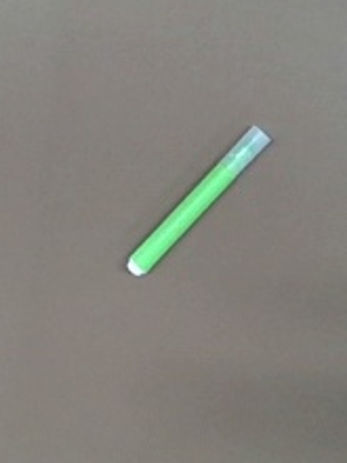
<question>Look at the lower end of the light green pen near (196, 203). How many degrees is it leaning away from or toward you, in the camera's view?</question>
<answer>away by 4°</answer>
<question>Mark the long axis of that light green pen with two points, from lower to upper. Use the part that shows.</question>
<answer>(129, 272) and (264, 132)</answer>
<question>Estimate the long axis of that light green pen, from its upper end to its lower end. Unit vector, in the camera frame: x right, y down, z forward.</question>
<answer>(-0.69, 0.72, 0.11)</answer>
